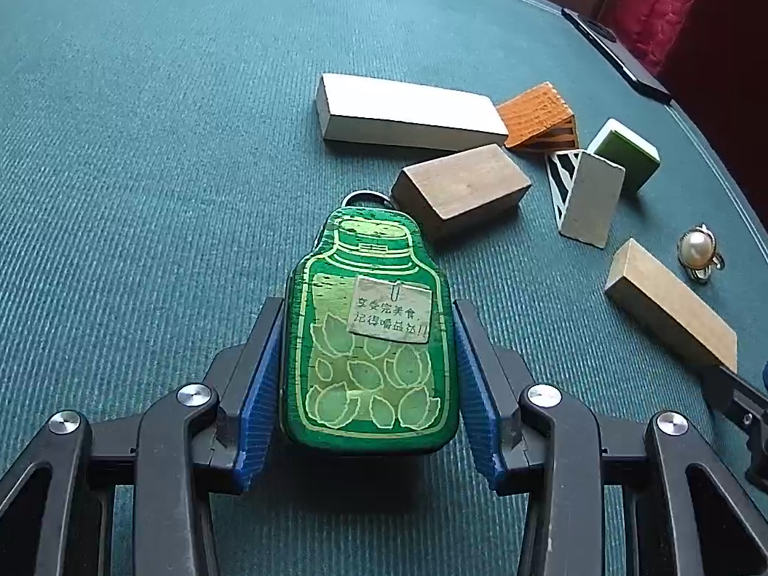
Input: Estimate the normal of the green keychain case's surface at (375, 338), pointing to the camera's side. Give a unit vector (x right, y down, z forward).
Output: x=0.22, y=-0.38, z=-0.90
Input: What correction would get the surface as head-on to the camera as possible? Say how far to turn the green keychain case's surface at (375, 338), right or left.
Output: Turn it left by 13°.
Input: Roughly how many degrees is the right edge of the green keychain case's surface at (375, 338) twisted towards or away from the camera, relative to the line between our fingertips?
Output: Away by 10°.
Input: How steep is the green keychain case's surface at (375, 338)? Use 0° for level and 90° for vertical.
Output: 10°.
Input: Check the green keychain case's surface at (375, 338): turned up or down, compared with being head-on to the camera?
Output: Up.
